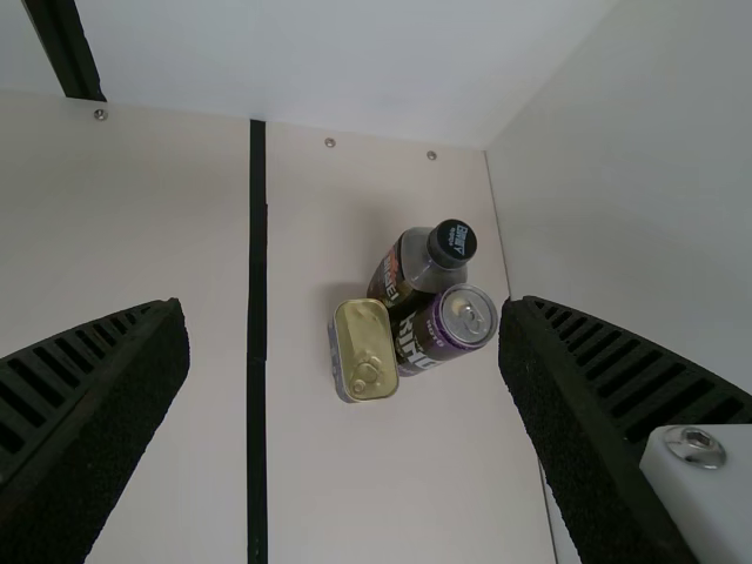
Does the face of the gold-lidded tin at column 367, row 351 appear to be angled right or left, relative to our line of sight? right
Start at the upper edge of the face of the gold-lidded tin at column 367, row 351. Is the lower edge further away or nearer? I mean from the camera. nearer
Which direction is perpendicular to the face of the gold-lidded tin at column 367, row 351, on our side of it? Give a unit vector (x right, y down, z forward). x=0.24, y=-0.30, z=-0.92
